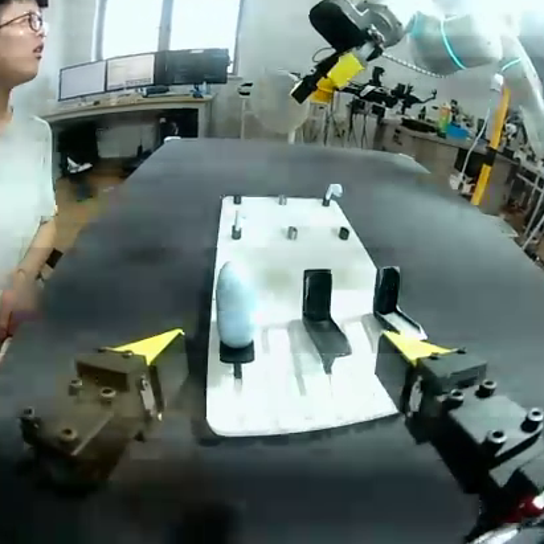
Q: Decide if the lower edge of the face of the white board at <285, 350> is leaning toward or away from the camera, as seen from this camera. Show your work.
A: Normal (right, down, forward): [0.07, -0.76, -0.64]
Result: toward
